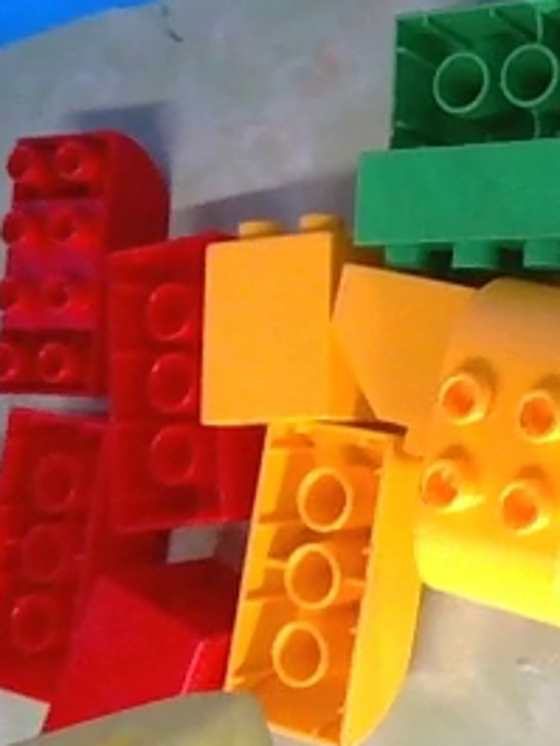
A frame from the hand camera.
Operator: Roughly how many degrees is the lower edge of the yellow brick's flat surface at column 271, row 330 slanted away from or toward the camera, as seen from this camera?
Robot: Toward by 7 degrees.
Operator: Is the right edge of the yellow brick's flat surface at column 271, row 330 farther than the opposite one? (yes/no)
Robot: No.
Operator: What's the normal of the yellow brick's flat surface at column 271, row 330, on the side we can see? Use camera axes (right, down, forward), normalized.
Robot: x=-0.65, y=-0.07, z=-0.76
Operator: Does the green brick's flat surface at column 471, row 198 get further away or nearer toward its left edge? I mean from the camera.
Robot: Further away.
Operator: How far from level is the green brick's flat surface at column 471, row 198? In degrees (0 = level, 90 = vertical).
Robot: 1 degree.
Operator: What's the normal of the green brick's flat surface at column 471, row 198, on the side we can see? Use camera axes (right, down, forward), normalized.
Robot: x=-0.66, y=-0.06, z=-0.75
